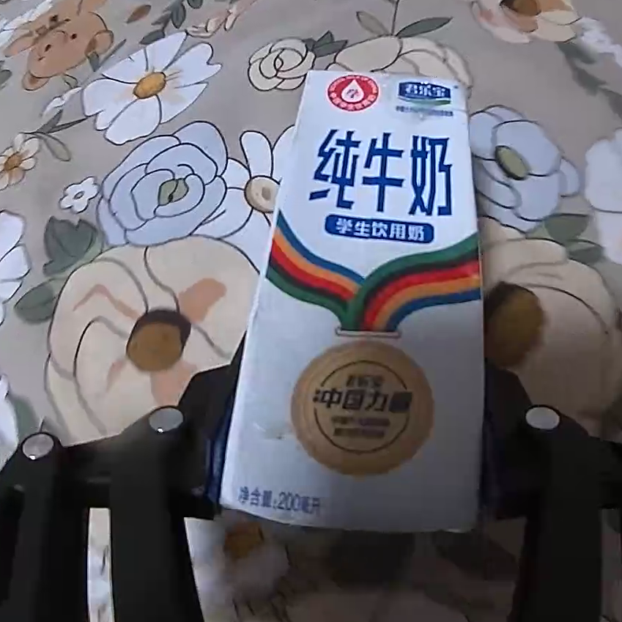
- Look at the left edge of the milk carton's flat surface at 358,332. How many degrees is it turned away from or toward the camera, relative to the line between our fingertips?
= 1° toward
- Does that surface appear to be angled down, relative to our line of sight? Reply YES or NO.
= NO
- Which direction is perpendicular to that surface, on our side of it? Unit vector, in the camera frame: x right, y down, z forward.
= (-0.06, -0.35, -0.94)
